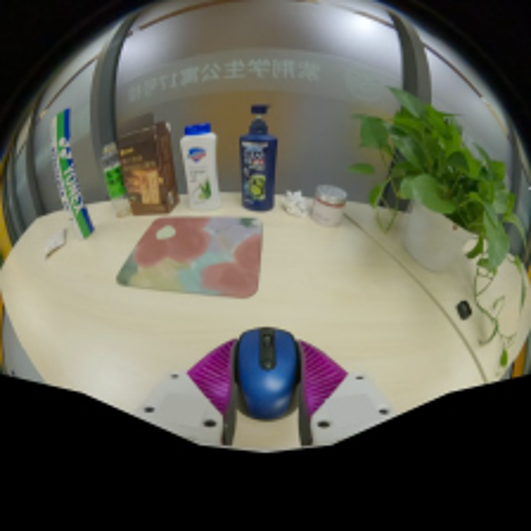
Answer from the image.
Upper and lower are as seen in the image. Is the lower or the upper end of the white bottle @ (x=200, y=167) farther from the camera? Lower.
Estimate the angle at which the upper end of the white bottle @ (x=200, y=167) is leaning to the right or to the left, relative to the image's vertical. 6 degrees left.
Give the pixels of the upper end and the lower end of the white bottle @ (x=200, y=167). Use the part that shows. (x=196, y=124) and (x=206, y=209)
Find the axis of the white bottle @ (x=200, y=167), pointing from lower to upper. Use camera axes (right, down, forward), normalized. x=0.01, y=-0.73, z=-0.68
